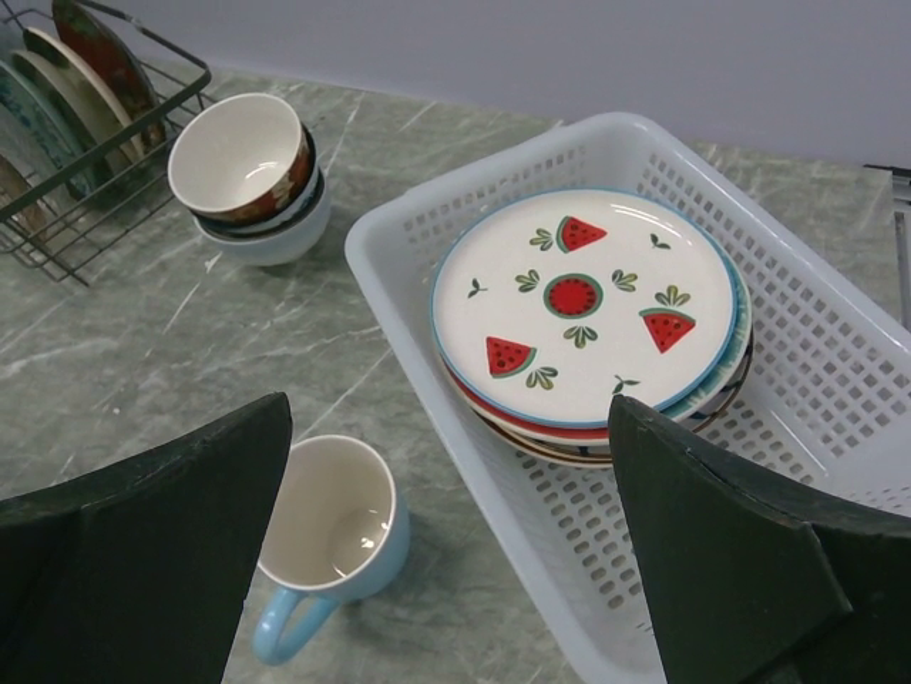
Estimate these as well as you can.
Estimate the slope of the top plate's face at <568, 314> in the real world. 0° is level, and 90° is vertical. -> 5 degrees
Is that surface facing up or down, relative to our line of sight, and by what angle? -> Up by 36 degrees
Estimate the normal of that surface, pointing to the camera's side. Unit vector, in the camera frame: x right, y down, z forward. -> x=-0.18, y=-0.55, z=-0.81
